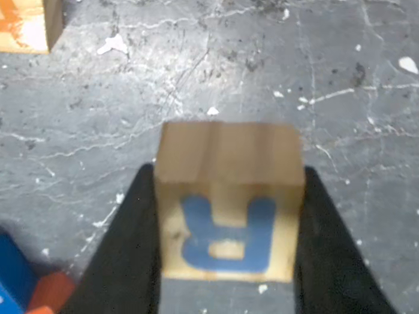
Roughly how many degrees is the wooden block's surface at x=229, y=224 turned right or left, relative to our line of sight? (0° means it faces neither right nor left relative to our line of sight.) Left by 2 deg.
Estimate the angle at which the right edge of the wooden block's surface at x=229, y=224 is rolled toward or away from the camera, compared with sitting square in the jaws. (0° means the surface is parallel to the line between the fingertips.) 0 deg.
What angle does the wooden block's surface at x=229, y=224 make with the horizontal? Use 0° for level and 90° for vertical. 2 deg.
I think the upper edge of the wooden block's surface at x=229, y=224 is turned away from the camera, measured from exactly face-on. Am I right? No.
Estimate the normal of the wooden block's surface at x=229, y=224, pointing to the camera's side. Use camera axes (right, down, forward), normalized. x=-0.06, y=0.73, z=-0.68
